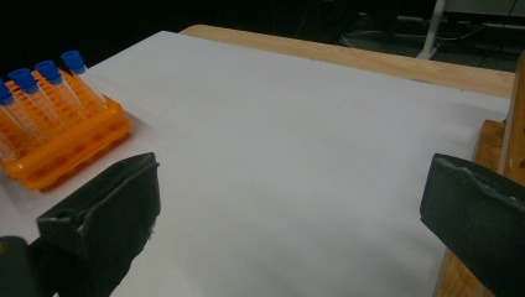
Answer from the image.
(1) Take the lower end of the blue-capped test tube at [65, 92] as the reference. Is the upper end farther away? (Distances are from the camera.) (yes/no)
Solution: No.
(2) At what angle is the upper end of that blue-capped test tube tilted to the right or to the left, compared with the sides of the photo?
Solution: Left by 37°.
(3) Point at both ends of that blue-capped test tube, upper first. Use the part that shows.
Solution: [42, 61] and [85, 120]
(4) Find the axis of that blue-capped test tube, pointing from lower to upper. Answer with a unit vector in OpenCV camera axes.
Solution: (0.03, -0.59, -0.80)
